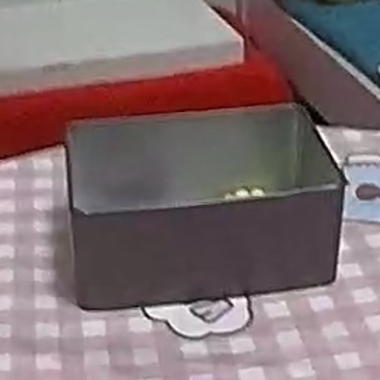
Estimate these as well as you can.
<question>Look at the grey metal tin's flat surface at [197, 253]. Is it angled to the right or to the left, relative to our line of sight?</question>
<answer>to the right</answer>
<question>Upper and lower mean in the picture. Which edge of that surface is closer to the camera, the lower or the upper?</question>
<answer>the upper edge</answer>
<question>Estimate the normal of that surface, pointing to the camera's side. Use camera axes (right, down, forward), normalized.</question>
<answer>x=0.17, y=0.54, z=-0.83</answer>
